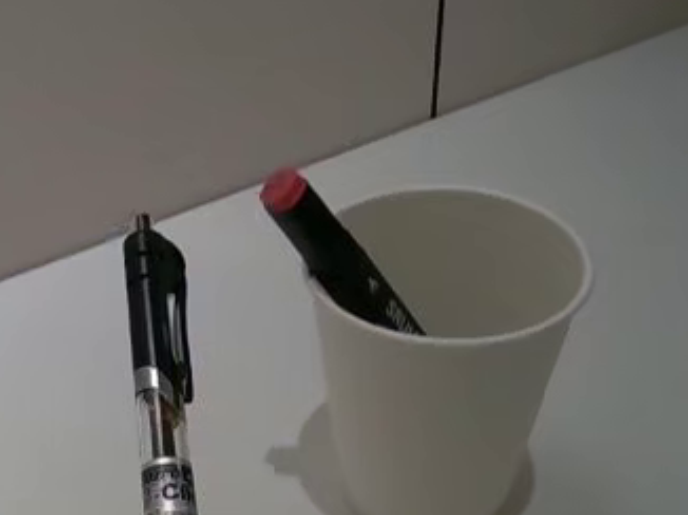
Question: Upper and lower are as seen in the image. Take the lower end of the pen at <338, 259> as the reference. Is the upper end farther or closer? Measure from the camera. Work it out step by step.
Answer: Ends: upper <267, 178>; lower <411, 343>
Axis, lower to upper (right, down, forward): x=-0.52, y=-0.62, z=-0.59
Result: Closer.

